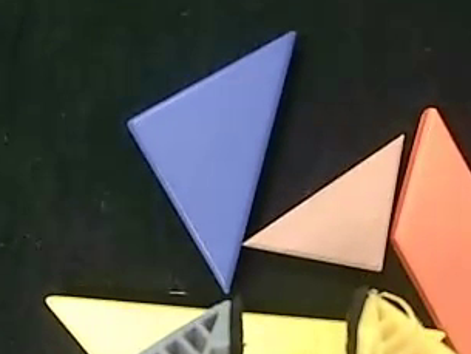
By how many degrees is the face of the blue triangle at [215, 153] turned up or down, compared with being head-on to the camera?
up by 9°

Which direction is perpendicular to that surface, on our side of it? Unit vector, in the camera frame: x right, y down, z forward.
[0.02, -0.12, -0.99]

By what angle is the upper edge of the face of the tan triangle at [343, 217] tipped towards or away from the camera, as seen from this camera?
away by 1°

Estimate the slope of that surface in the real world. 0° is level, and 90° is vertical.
3°

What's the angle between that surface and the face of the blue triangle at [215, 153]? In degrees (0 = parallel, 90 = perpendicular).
3°

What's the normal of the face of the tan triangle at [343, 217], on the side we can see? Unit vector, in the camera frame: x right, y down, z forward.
[0.05, -0.08, -1.00]

